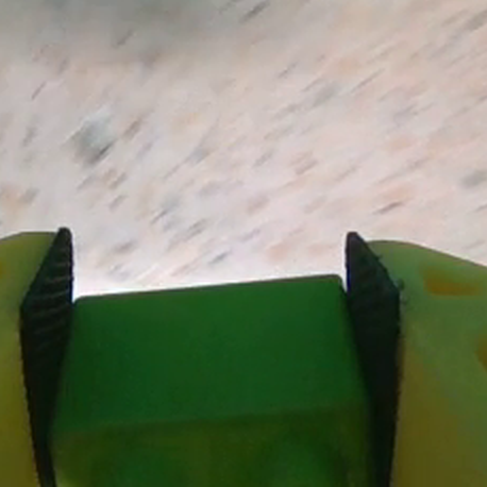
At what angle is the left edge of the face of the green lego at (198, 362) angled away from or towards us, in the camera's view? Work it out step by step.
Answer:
Normal (right, down, forward): x=-0.03, y=-0.72, z=-0.69
Result: Away by 5 degrees.
